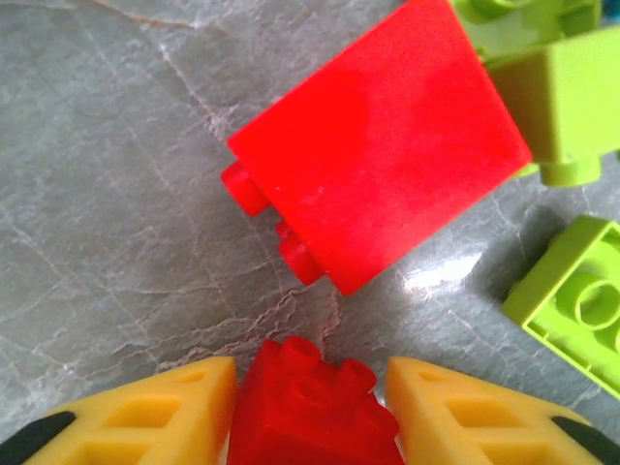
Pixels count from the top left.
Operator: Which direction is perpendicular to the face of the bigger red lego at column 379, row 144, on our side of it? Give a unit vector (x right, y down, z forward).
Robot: (0.11, 0.23, -0.97)
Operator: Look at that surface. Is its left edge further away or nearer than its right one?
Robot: Nearer
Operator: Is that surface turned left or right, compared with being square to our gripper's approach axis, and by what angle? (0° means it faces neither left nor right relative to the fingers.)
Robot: 7 degrees right
